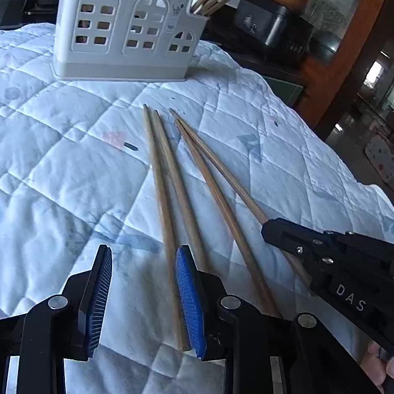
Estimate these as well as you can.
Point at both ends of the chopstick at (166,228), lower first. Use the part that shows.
(183,351) and (146,105)

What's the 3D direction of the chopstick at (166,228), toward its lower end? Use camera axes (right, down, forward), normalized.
[0.21, 0.79, -0.58]

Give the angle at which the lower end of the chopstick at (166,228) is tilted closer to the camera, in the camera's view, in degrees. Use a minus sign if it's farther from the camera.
39

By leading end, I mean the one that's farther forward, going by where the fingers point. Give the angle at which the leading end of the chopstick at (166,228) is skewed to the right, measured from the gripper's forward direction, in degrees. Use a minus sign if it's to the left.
-5

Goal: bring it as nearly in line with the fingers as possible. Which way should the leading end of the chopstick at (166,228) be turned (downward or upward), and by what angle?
turn it down by 35 deg

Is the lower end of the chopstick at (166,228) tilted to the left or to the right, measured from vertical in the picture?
right

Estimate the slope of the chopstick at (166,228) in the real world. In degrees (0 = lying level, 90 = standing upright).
1 deg

